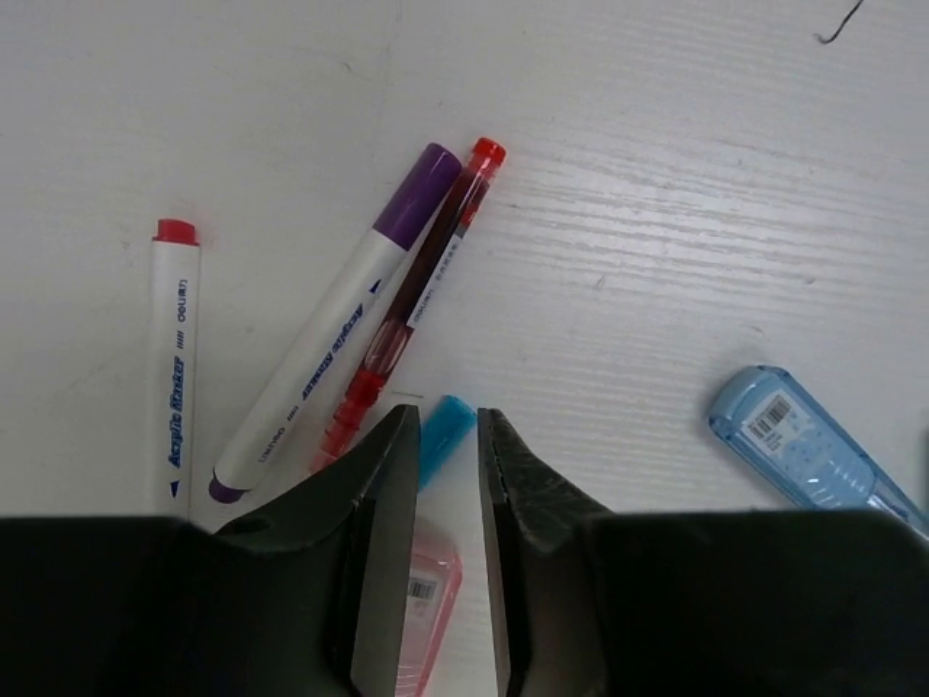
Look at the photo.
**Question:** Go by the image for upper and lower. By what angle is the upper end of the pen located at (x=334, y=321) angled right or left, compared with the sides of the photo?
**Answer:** right by 33°

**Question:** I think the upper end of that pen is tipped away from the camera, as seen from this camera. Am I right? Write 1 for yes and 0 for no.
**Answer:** 0

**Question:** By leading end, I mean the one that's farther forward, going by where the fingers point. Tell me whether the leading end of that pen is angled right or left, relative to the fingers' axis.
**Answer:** right

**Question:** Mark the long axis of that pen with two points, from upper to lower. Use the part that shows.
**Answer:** (x=447, y=151) and (x=217, y=500)

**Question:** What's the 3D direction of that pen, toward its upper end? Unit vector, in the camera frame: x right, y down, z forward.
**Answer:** x=0.57, y=-0.82, z=-0.08

